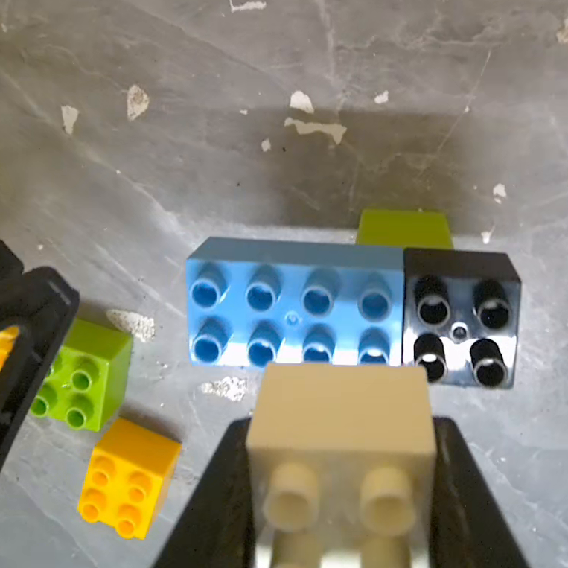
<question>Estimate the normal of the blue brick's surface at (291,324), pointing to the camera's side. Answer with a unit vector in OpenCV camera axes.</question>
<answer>x=-0.16, y=0.34, z=-0.92</answer>
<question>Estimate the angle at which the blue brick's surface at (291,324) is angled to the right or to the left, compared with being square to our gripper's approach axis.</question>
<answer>To the left by 4°</answer>
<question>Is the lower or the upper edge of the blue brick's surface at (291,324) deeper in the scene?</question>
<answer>The lower edge</answer>
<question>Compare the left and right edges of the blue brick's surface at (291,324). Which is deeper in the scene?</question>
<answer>The left edge</answer>
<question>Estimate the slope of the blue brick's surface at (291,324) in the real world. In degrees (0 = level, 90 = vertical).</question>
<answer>3°</answer>
